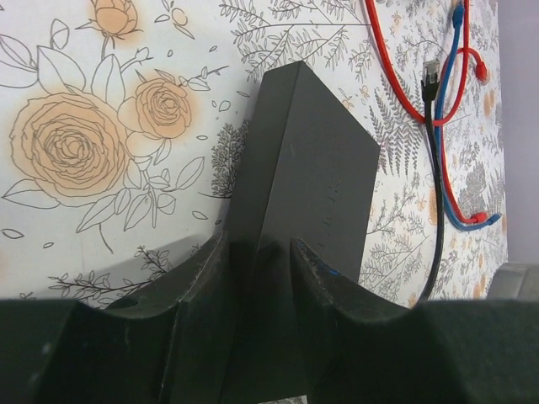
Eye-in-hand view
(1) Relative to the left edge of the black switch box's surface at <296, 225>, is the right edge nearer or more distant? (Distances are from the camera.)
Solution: more distant
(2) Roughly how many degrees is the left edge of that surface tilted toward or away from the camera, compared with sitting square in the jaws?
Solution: toward the camera by 48°
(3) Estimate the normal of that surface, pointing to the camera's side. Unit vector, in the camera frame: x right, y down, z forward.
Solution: (0.75, 0.02, -0.66)
